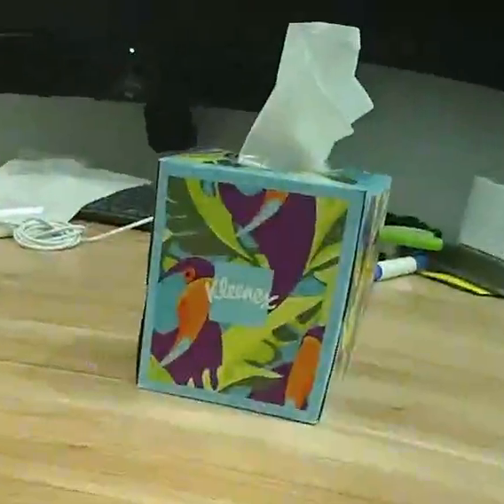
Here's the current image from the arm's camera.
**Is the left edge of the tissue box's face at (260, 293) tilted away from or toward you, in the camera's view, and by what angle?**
Away from me by 13°

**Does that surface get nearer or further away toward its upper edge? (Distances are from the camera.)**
Nearer

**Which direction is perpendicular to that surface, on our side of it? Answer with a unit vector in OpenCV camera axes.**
[-0.23, 0.15, -0.96]

